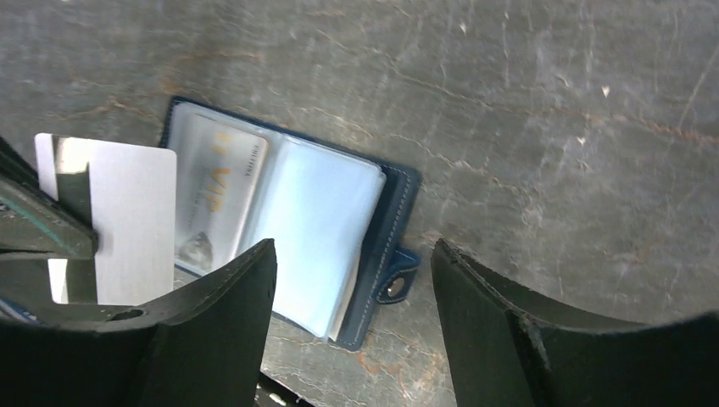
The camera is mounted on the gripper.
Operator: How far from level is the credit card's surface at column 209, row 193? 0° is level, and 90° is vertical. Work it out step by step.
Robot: Normal (right, down, forward): x=-0.23, y=0.07, z=-0.97
Up: x=-0.27, y=0.05, z=-0.96
Result: 3 degrees
